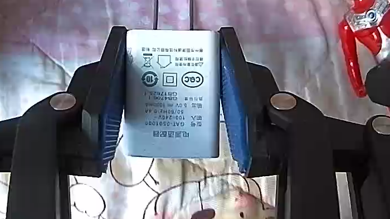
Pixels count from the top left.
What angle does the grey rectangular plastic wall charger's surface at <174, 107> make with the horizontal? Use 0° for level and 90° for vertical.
22°.
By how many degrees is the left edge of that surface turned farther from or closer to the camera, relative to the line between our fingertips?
Farther by 4°.
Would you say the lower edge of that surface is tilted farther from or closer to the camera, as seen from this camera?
Farther.
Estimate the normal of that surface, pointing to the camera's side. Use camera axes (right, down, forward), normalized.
x=0.01, y=0.26, z=-0.97
